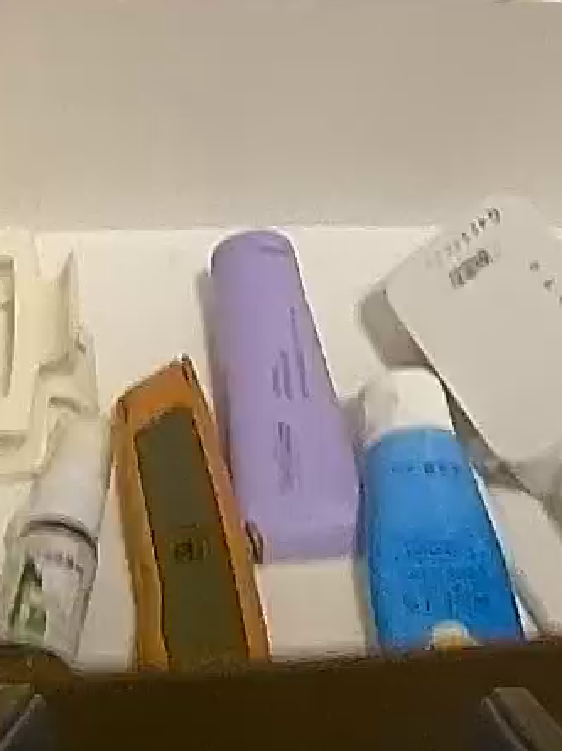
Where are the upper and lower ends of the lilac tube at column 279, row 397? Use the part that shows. column 240, row 233 and column 317, row 561
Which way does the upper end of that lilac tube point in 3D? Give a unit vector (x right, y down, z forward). x=-0.20, y=-0.86, z=0.46
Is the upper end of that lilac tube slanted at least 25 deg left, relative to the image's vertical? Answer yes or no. No
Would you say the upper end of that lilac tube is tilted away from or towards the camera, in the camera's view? Away
